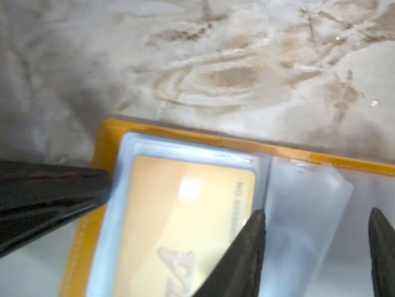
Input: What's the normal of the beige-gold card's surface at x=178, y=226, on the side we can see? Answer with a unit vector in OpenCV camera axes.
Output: (-0.45, 0.13, -0.88)
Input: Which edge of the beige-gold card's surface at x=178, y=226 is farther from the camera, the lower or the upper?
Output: lower
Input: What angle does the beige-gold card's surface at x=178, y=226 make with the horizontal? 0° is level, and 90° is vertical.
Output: 2°
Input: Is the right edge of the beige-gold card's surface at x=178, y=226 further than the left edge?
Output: nope
